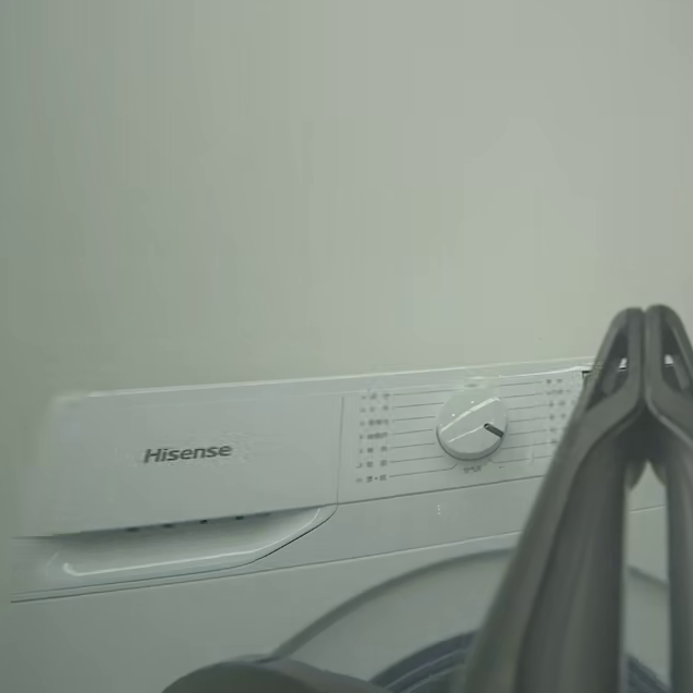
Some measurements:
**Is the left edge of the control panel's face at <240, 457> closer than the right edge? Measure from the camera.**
nope

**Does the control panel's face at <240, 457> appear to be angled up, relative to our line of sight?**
yep

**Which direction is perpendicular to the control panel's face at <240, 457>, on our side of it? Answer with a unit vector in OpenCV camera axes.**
(-0.18, -0.30, -0.94)

